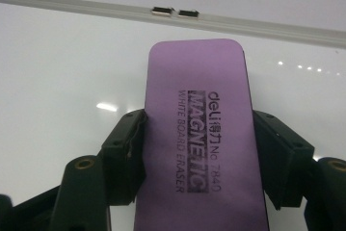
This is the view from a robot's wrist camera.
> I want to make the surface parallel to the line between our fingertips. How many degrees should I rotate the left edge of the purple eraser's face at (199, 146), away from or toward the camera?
turn it 5 deg toward the camera
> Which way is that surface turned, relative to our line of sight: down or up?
up
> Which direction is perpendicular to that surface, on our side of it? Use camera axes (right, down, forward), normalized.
[-0.09, -0.34, -0.94]
